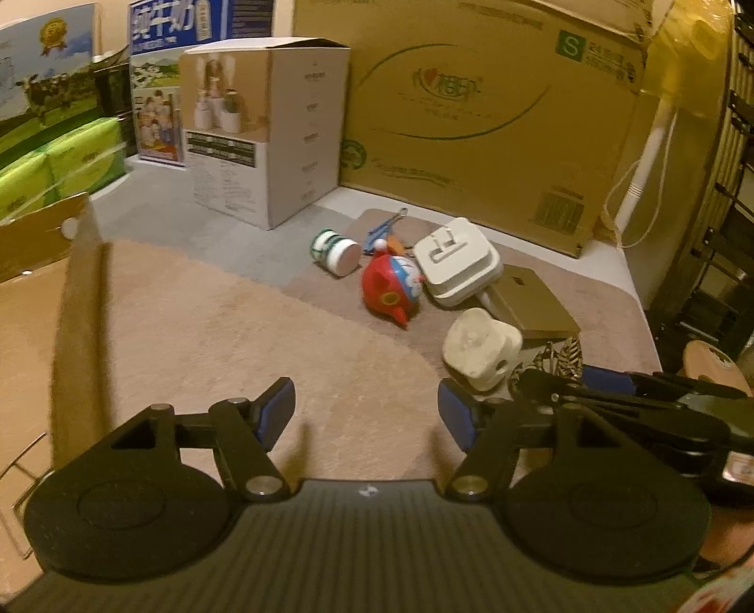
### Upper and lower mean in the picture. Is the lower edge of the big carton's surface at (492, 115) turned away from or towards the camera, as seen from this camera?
Away.

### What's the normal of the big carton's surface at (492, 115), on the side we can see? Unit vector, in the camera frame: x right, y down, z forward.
[-0.33, 0.62, -0.71]

